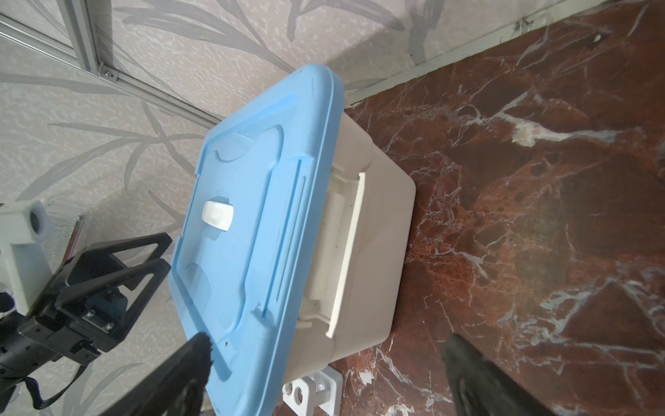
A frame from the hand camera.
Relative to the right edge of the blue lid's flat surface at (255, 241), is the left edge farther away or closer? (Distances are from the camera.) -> farther away
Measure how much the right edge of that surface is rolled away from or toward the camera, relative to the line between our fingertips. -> 48° toward
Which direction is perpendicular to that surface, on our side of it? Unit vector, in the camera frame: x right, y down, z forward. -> (-0.72, -0.24, -0.66)
